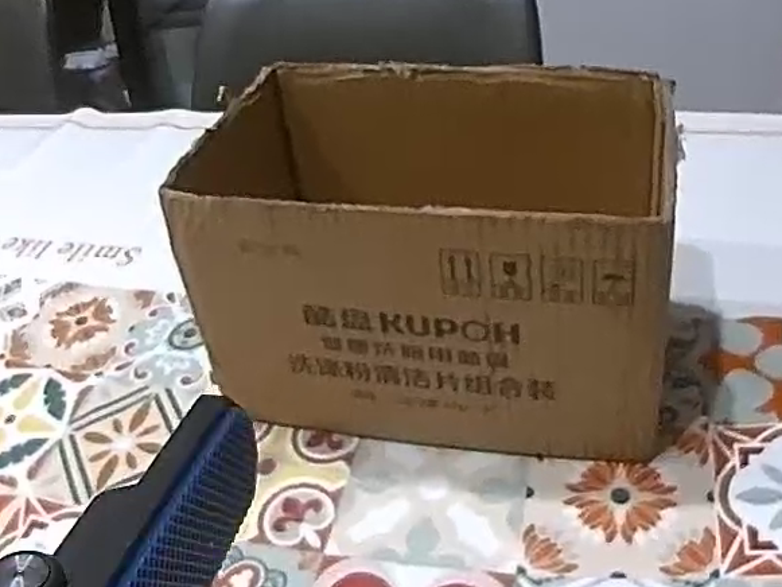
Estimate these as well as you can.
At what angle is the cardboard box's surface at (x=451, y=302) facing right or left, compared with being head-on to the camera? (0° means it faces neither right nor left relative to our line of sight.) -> 17 deg left
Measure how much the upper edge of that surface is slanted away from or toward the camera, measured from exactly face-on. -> 41 deg toward the camera
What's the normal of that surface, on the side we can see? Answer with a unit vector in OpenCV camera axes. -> [-0.28, 0.63, -0.72]
